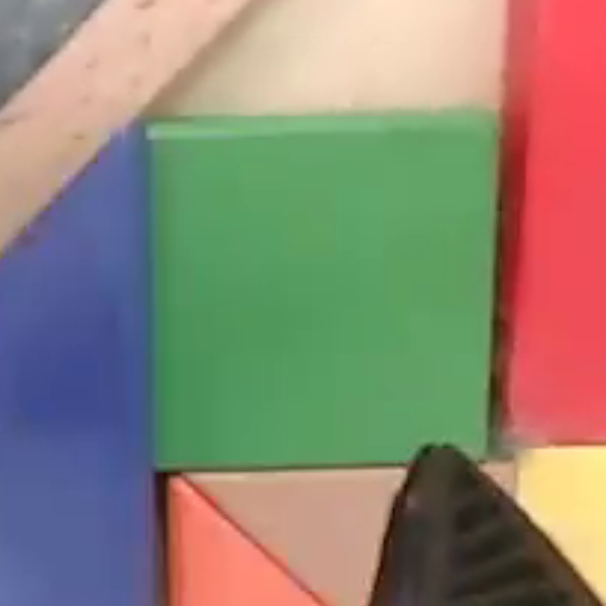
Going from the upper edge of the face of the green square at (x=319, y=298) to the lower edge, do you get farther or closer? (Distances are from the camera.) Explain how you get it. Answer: Normal (right, down, forward): (0.18, 0.22, -0.96)
Result: farther
